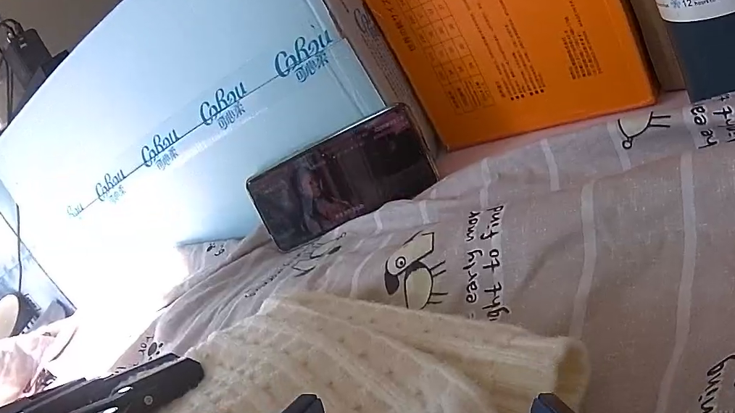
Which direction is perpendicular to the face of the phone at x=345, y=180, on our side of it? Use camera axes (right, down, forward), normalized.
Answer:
x=-0.31, y=0.27, z=-0.91
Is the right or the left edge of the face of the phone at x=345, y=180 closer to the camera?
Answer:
Right.
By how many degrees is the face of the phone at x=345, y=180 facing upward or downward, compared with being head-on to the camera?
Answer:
Down by 14 deg.
